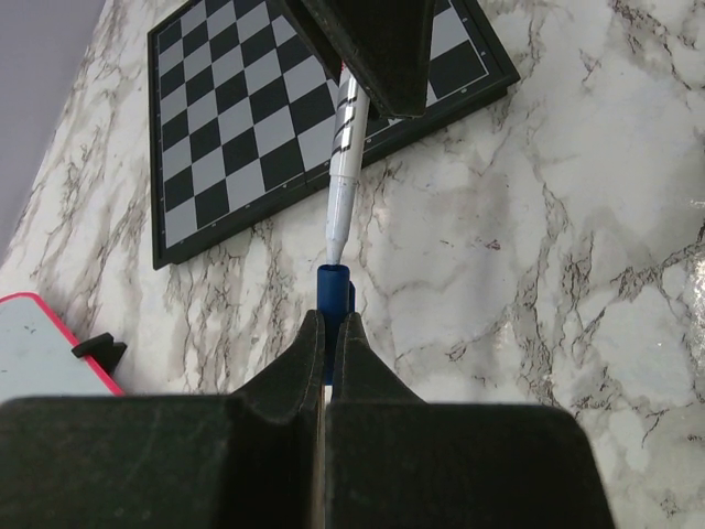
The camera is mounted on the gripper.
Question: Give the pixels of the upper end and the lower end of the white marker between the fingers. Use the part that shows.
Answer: <357, 68> and <333, 264>

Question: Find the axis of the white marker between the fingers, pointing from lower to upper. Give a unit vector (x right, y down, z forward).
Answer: [0.13, -0.97, -0.20]

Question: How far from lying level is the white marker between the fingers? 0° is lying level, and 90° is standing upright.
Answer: 24 deg

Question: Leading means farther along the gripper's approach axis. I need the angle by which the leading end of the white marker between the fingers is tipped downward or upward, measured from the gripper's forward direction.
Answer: 52 deg up

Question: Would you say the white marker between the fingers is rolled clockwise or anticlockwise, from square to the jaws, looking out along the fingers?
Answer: Clockwise

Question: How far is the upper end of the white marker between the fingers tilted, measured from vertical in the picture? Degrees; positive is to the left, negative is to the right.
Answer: -7

